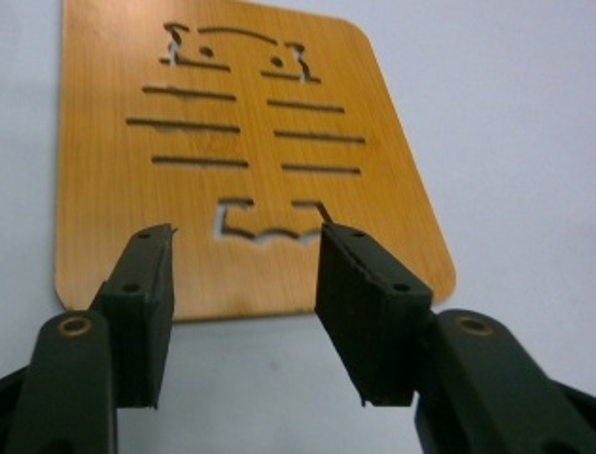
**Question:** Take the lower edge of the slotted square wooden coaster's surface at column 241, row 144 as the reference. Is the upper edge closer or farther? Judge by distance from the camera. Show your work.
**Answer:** Normal (right, down, forward): x=0.43, y=-0.41, z=-0.80
Result: Farther.

